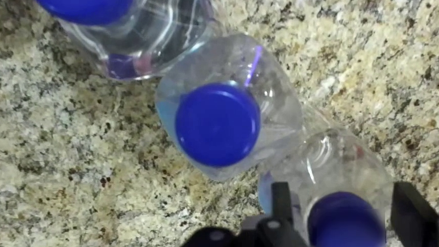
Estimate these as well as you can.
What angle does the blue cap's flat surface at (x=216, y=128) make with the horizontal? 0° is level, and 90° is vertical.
1 deg

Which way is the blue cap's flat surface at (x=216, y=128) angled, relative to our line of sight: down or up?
Down

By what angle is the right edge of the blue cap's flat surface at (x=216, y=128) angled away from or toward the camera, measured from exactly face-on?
7 deg toward

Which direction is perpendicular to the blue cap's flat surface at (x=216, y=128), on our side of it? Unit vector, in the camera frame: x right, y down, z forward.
(-0.11, 0.15, -0.98)

